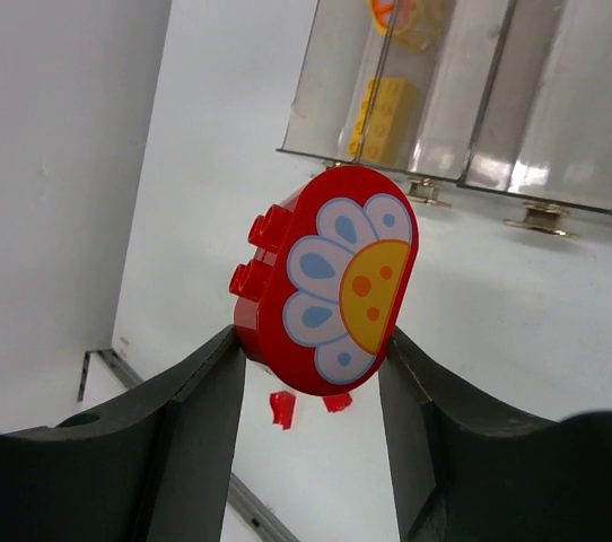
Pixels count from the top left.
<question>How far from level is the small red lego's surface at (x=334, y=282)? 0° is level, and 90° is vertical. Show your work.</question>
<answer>Normal (right, down, forward): x=0.35, y=0.02, z=-0.94
Up: x=-0.71, y=-0.05, z=-0.70
Result: 66 degrees</answer>
